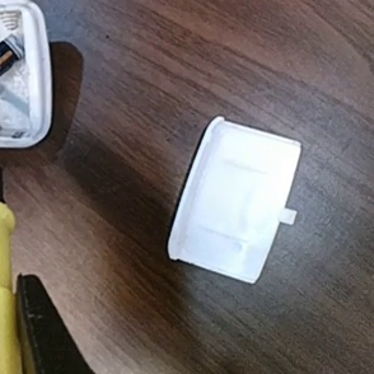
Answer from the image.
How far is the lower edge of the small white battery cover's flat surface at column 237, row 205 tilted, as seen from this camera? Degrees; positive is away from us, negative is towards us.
3
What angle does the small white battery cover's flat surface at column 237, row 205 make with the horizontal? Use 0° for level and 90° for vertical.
4 degrees
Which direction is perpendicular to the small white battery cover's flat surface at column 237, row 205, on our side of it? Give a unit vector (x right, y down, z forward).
(0.05, 0.01, -1.00)
